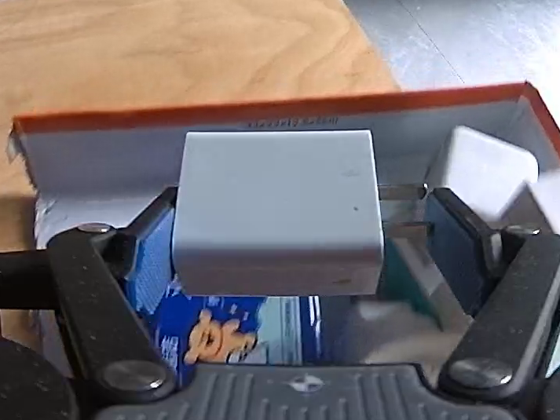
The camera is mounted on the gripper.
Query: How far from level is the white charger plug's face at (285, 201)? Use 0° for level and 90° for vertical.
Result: 13°
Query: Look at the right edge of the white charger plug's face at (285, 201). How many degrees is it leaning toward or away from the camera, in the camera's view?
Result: toward the camera by 4°
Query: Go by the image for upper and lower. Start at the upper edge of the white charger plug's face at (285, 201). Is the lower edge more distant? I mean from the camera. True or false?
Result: false
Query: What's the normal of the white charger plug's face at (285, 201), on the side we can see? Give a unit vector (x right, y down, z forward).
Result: (-0.06, -0.53, -0.84)
